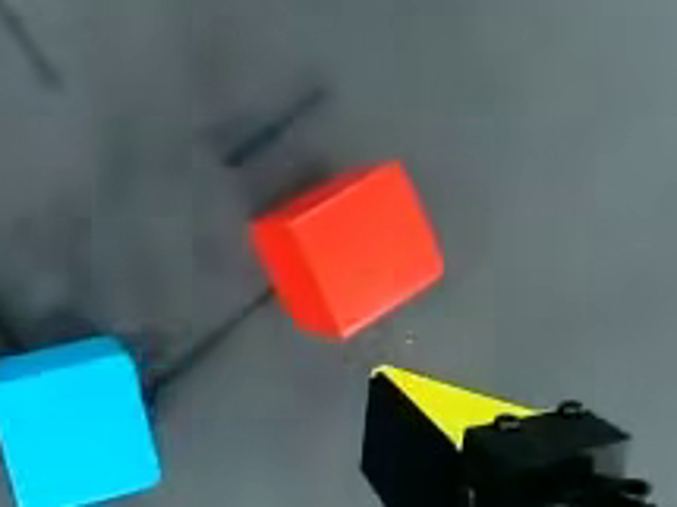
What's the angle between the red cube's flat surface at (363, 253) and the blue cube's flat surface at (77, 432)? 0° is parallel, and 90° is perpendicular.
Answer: 3 degrees.
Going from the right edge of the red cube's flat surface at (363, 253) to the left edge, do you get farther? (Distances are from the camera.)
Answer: No.
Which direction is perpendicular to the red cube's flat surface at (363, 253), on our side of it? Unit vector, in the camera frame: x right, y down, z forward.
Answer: x=0.40, y=0.05, z=-0.92
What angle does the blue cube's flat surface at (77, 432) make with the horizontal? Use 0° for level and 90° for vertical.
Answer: 2 degrees.
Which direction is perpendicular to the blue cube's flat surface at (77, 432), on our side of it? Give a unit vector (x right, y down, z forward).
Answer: x=0.43, y=0.01, z=-0.90
